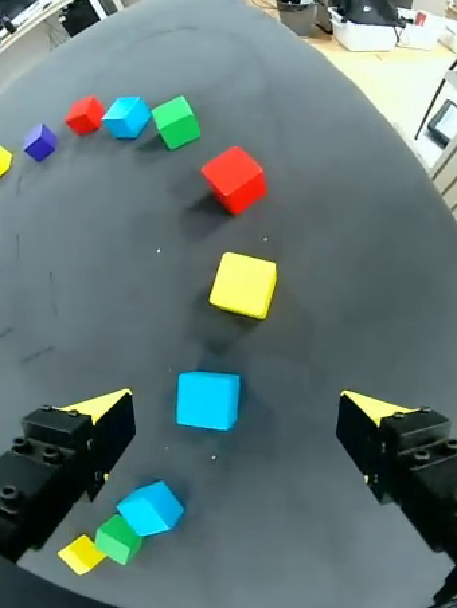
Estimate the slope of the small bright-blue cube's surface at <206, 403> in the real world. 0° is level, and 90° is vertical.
2 degrees.
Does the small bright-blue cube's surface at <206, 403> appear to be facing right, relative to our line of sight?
No.
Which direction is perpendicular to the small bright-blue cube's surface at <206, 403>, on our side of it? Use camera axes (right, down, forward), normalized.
[-0.18, -0.18, -0.97]
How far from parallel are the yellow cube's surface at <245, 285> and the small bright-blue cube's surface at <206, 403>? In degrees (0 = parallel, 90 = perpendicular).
2 degrees.
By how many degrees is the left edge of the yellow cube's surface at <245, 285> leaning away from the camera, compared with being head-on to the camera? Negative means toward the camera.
8
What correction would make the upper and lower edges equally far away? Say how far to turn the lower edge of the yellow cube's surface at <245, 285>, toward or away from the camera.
Turn it away from the camera by 12 degrees.
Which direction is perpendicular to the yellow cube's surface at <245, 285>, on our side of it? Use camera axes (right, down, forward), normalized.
[-0.19, -0.14, -0.97]
